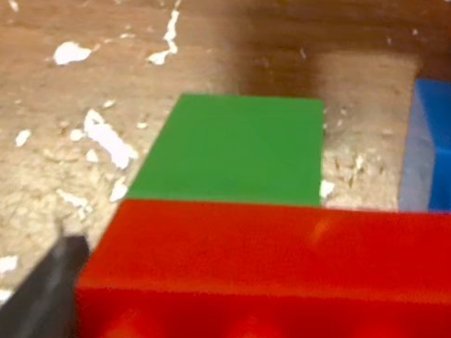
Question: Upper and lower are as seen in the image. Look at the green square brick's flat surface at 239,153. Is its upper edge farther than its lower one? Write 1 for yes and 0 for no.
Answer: 1

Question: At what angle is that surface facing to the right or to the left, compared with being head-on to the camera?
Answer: 1 degree right

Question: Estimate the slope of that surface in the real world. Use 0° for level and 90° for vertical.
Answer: 87 degrees

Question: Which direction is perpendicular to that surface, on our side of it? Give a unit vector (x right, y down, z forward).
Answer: (0.00, -0.88, -0.48)

